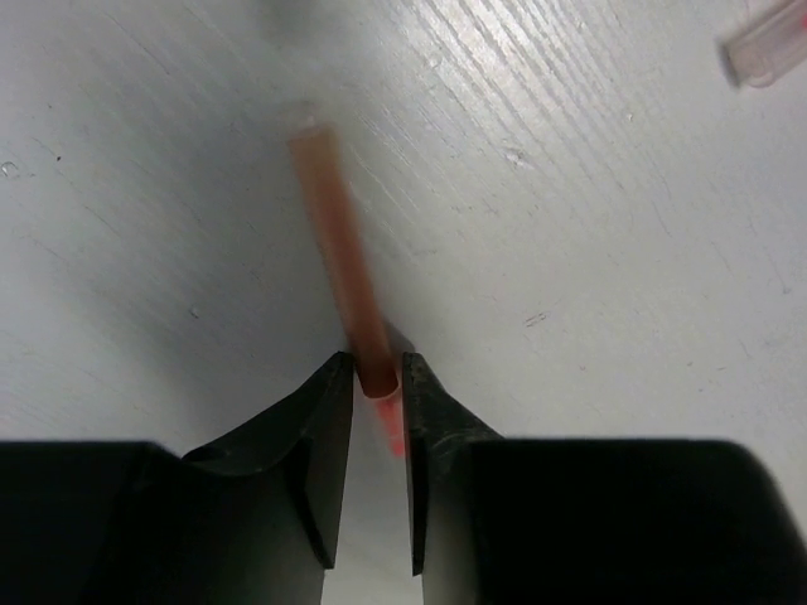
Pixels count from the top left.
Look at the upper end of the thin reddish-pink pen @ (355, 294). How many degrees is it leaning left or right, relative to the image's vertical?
16° left.
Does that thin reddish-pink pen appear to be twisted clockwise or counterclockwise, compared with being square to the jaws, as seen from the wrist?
Counterclockwise.
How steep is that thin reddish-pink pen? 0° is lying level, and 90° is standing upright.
0°.
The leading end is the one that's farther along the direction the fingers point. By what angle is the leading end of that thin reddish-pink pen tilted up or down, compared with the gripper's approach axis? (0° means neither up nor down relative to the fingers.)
67° up.
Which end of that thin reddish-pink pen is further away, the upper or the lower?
The lower end.
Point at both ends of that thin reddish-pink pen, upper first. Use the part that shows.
(307, 129) and (402, 455)
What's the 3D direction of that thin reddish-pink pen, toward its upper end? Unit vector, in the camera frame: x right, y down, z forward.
[-0.21, -0.87, -0.45]
